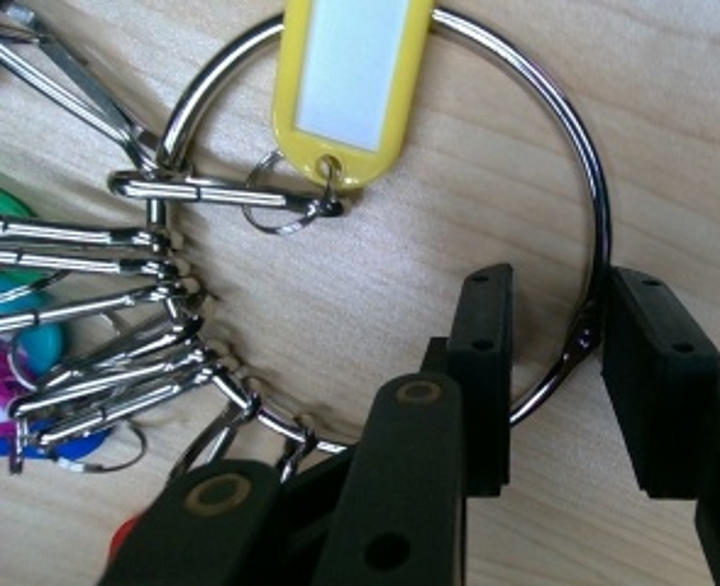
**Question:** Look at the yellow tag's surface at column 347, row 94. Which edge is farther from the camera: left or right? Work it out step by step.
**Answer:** Normal (right, down, forward): x=-0.25, y=0.36, z=-0.90
Result: The left edge.

